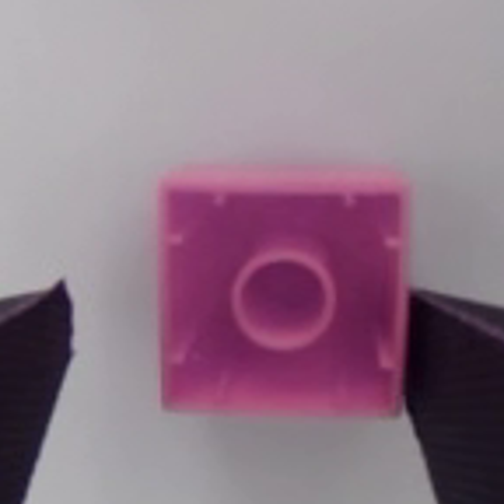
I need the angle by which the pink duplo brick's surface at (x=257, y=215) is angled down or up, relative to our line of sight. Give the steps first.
Normal (right, down, forward): [0.00, 0.27, -0.96]
Result: down by 13°
